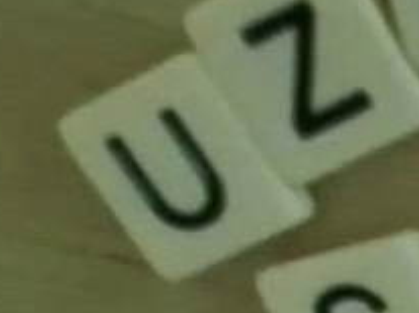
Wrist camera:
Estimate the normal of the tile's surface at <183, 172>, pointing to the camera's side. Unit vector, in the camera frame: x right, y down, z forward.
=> [-0.50, 0.21, -0.84]
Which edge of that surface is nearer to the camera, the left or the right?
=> right
